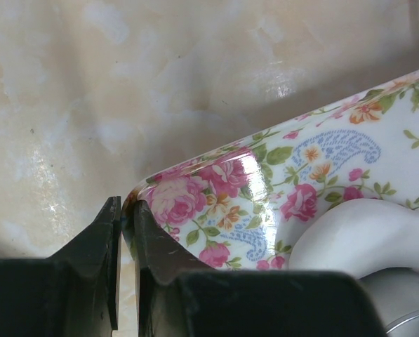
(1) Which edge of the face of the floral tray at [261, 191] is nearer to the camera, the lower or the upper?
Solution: Upper
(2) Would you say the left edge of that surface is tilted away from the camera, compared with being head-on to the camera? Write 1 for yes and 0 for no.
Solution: 0
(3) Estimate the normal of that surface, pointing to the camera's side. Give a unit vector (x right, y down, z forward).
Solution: x=0.16, y=0.20, z=-0.97
